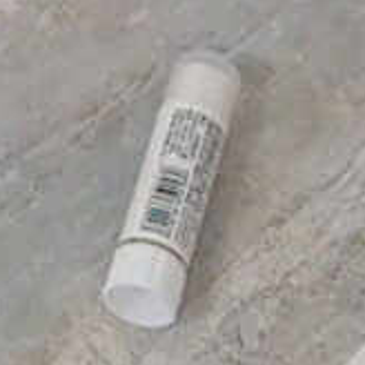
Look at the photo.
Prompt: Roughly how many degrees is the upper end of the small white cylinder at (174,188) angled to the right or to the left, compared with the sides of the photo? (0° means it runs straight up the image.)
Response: 16 deg right

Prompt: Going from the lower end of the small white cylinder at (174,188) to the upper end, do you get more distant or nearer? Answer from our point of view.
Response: more distant

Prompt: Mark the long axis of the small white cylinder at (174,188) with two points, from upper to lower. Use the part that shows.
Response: (213,52) and (134,325)

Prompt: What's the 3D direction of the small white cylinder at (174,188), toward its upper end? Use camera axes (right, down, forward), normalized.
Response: x=0.25, y=-0.81, z=0.53

